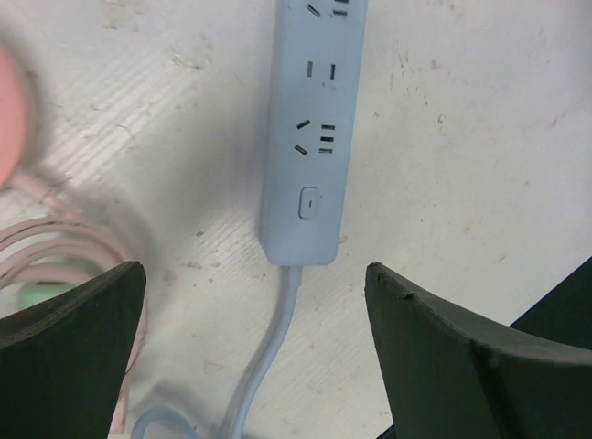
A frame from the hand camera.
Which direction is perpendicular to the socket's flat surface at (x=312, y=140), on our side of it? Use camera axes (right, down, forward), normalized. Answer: [0.26, 0.25, -0.93]
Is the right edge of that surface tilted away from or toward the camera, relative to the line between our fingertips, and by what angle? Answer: 12° away
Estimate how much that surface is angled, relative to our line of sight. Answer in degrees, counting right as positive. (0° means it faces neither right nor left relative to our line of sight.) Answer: 17
